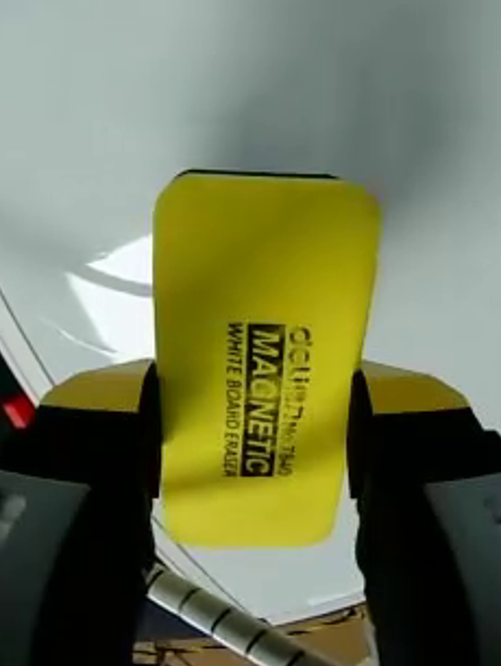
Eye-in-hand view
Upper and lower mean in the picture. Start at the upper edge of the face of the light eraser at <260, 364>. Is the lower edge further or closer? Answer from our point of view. Further
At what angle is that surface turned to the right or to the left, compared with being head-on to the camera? To the right by 1°
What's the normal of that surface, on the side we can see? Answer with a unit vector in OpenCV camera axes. [0.00, 0.37, -0.93]
